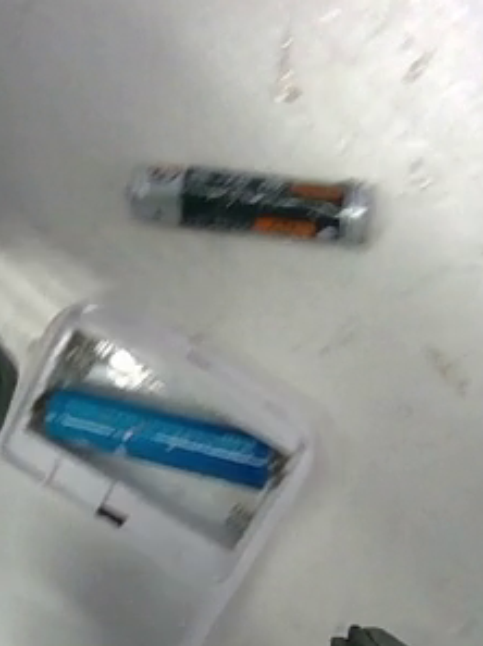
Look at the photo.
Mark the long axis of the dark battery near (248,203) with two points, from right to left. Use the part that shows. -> (369,216) and (129,190)
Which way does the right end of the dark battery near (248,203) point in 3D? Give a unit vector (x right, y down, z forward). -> [0.98, 0.14, -0.15]
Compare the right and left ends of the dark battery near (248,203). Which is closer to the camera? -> The right end.
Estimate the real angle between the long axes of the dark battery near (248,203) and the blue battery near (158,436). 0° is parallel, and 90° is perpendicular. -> 5 degrees.
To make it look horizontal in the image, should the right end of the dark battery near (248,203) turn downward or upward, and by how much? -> Turn it 6 degrees upward.
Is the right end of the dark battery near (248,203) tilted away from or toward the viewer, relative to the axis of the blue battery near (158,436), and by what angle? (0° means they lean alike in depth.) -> 2 degrees away from the viewer.
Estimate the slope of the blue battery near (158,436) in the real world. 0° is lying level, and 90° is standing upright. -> 3 degrees.
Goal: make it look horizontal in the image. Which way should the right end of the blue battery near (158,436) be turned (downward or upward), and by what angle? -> Turn it 14 degrees upward.
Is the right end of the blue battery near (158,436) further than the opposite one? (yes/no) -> No.
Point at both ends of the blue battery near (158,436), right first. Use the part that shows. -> (277,466) and (38,406)
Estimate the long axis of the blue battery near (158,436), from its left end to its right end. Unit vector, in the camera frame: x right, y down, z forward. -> [0.96, 0.22, -0.17]
